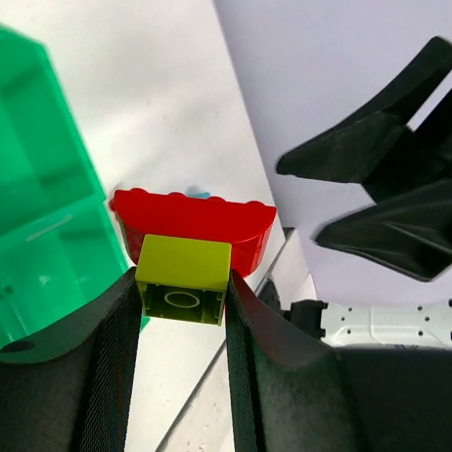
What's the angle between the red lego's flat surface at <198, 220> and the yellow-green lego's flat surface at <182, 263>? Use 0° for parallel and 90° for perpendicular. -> 2°
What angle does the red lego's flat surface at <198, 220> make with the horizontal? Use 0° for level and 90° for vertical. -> 56°
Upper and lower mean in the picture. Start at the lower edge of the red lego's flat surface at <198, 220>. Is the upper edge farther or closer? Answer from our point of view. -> farther
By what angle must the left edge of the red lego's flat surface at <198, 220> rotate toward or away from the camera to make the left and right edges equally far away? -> turn it 1° away from the camera
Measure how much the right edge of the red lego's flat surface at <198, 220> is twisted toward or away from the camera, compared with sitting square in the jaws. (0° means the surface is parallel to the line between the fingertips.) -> 1° away from the camera
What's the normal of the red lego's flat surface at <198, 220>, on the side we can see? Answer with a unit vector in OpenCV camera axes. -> (0.08, -0.50, -0.86)
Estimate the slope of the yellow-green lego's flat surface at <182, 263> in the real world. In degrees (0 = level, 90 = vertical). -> 56°
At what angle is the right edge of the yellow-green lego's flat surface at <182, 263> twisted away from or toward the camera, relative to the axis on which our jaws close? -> 1° away from the camera
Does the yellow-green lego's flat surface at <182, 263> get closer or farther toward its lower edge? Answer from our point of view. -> closer
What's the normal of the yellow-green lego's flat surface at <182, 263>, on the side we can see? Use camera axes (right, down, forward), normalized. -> (0.08, -0.53, -0.84)
